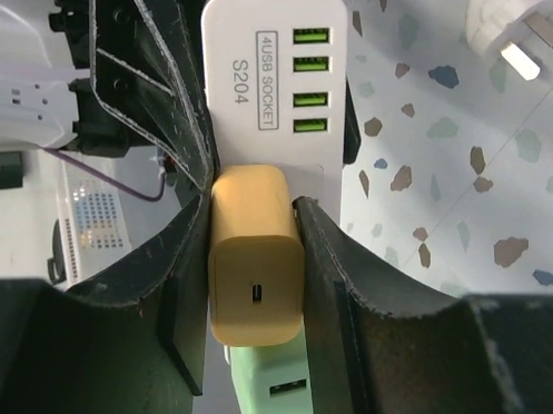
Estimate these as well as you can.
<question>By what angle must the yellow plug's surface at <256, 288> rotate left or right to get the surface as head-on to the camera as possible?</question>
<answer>Turn it 3 degrees left.</answer>
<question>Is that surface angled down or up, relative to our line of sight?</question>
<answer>Down.</answer>
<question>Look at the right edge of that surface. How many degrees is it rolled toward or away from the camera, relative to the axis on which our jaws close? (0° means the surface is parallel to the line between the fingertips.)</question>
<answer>3 degrees away.</answer>
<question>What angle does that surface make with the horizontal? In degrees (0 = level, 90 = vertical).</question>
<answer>63 degrees.</answer>
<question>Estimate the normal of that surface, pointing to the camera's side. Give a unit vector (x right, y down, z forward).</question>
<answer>x=0.08, y=0.41, z=-0.91</answer>
